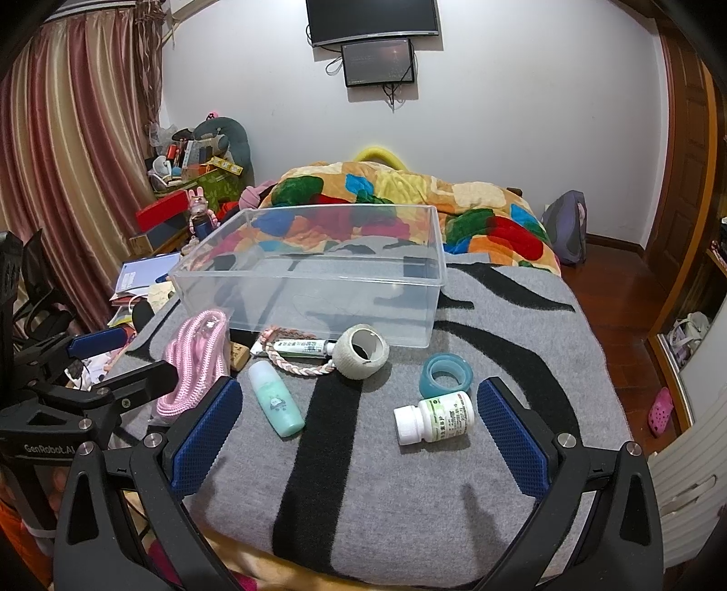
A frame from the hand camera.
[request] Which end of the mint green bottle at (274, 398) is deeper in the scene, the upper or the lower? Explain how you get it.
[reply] Ends: lower (294, 433); upper (255, 362)
Axis, upper to lower (right, down, forward): [0.58, 0.49, -0.65]
Result: upper
